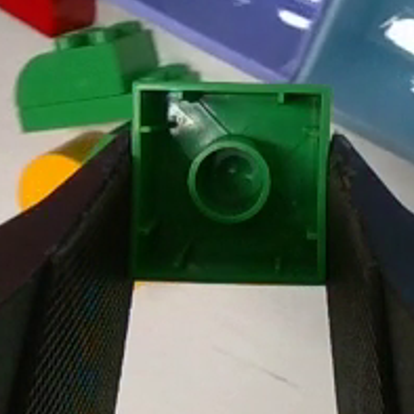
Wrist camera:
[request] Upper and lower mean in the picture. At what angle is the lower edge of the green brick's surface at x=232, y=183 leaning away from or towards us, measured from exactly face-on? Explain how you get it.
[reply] Normal (right, down, forward): (-0.14, 0.11, -0.98)
Result: Away by 5 degrees.
